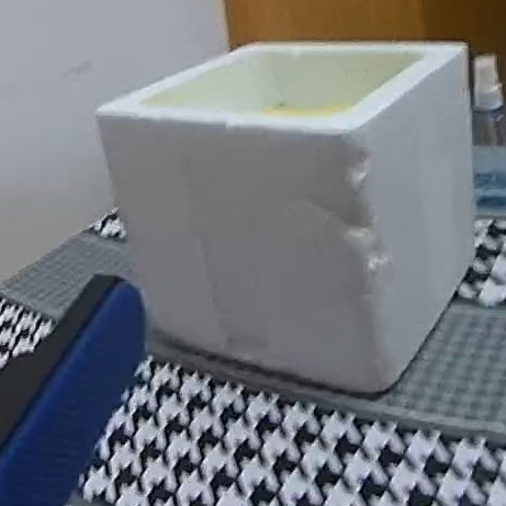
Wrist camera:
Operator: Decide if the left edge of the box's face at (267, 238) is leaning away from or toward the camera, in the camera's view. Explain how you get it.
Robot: Normal (right, down, forward): x=-0.54, y=0.48, z=-0.69
Result: Away.
